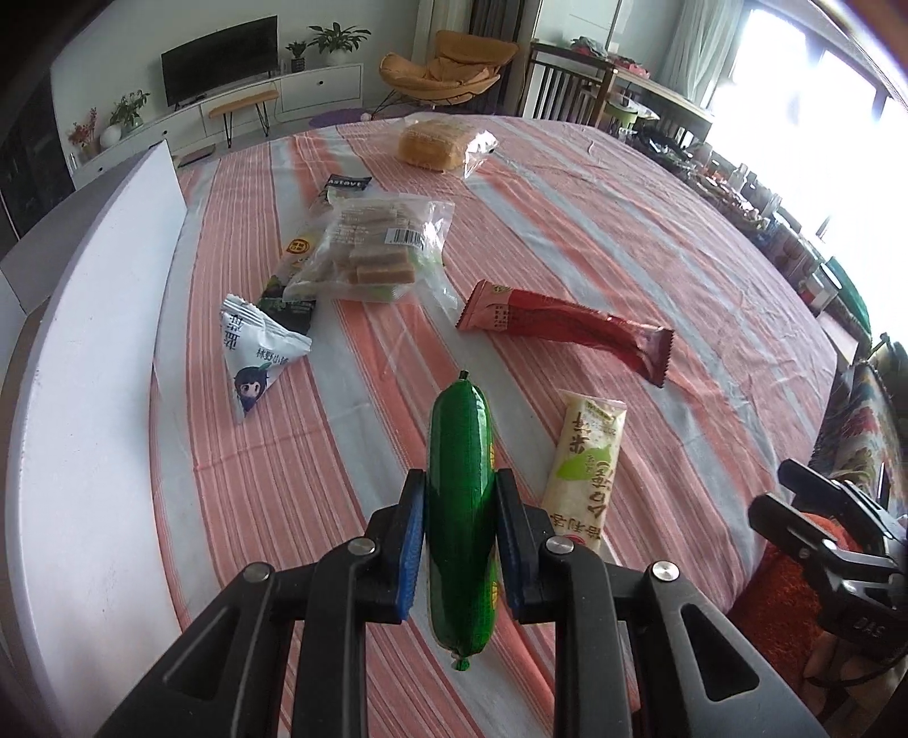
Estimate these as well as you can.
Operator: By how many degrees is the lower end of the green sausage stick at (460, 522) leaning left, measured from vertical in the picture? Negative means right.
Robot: -1
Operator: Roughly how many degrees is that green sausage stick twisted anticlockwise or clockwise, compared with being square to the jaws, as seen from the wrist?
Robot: 1 deg anticlockwise
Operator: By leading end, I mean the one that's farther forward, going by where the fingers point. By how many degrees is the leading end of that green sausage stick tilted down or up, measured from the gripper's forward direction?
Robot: 47 deg up
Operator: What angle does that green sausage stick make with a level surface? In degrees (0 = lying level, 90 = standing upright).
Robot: 3 deg
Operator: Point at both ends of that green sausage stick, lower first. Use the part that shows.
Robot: (463, 670) and (458, 371)
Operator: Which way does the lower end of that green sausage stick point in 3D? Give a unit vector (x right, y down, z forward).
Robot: (0.01, 0.85, -0.52)
